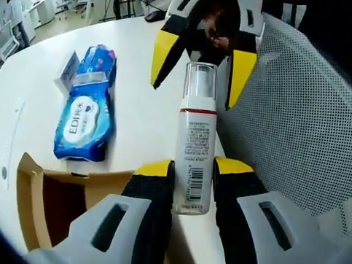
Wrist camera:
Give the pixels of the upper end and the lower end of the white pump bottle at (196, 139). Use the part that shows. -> (202, 62) and (188, 215)
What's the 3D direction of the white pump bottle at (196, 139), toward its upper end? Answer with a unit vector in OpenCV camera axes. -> x=0.11, y=-0.99, z=0.09
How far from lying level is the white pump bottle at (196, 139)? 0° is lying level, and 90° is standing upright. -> 21 degrees
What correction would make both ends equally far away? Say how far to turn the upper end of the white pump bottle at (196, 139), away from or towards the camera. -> turn it towards the camera by 4 degrees
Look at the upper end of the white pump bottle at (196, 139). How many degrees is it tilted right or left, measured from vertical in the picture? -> right by 5 degrees
